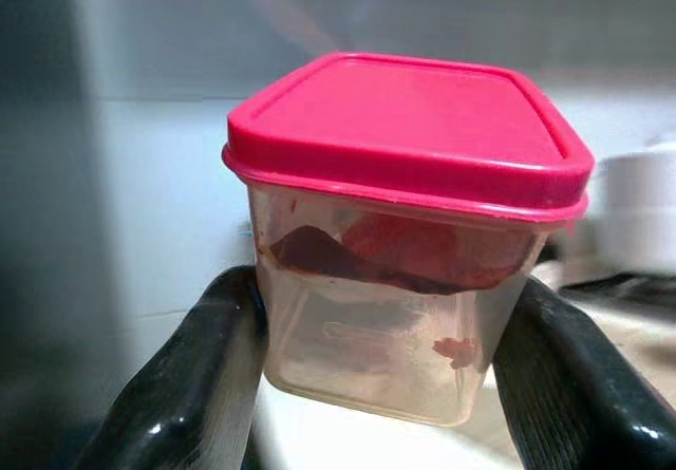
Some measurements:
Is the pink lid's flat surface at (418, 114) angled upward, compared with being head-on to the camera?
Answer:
yes
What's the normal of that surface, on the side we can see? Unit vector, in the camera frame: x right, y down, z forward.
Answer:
x=0.06, y=-0.87, z=-0.49
